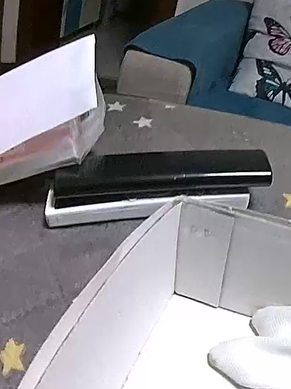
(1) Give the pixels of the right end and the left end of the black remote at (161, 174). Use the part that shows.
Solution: (272, 169) and (53, 186)
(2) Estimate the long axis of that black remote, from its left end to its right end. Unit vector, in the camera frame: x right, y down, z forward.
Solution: [1.00, -0.06, 0.02]
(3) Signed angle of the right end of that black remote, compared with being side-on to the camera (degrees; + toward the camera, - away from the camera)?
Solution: -4
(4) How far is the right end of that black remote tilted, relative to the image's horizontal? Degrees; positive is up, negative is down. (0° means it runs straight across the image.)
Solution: 5
